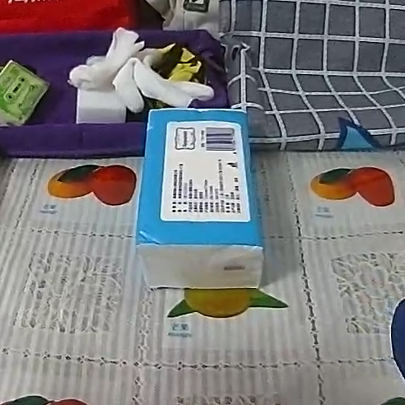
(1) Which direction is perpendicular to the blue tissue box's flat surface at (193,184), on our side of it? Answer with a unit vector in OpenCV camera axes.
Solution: x=0.01, y=-0.68, z=-0.73
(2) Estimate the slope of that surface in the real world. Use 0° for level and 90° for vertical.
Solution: 1 degree
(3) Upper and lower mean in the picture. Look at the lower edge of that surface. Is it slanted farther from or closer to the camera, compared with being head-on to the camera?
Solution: Closer
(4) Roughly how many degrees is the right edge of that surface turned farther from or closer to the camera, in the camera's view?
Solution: 0 degrees
